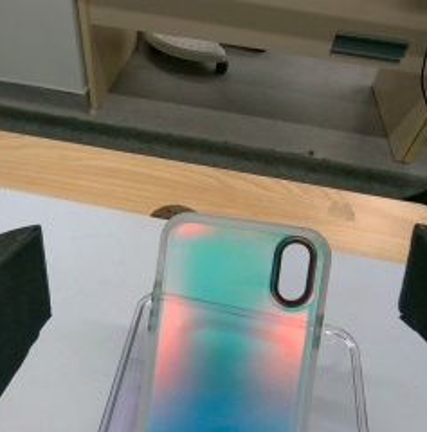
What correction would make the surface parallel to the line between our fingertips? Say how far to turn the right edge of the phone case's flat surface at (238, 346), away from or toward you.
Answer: 0°
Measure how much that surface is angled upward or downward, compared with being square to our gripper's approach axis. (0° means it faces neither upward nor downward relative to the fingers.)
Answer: 29° up
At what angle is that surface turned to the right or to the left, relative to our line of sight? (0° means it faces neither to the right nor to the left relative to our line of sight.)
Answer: 7° right
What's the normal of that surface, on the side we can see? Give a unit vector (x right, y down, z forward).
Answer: x=0.06, y=-0.20, z=-0.98
